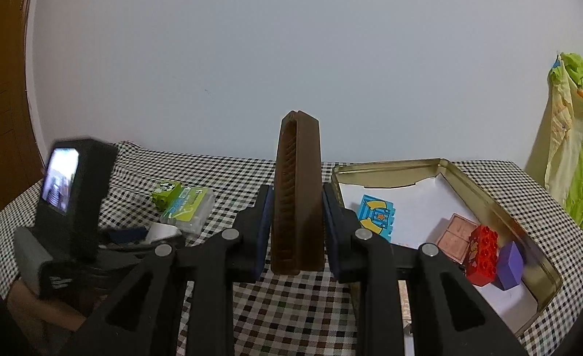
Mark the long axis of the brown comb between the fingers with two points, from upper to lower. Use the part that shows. (299,110) and (297,274)
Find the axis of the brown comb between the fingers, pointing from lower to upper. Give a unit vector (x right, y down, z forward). [0.03, -0.88, 0.48]
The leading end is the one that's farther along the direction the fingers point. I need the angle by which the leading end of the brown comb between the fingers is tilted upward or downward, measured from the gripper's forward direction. up by 35 degrees
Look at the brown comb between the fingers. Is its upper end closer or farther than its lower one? farther
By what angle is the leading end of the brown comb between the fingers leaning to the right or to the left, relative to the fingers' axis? right by 1 degree
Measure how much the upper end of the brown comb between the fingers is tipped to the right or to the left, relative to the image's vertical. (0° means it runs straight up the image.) right by 1 degree
